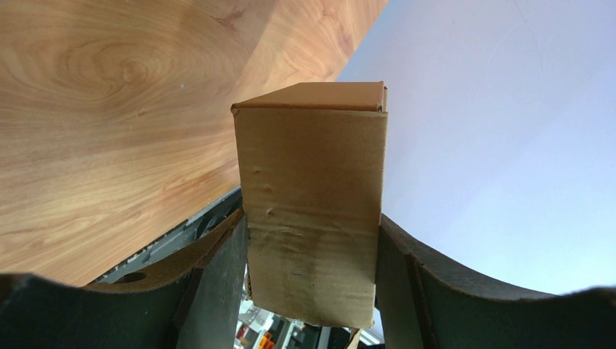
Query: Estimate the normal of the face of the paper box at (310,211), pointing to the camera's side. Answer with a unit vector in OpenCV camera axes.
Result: x=-0.24, y=0.37, z=-0.89
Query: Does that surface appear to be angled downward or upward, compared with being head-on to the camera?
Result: downward
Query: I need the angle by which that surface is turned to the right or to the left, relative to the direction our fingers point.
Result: 15° to the left
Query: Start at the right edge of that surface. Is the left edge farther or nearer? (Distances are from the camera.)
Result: farther
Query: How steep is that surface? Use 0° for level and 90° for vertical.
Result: 87°
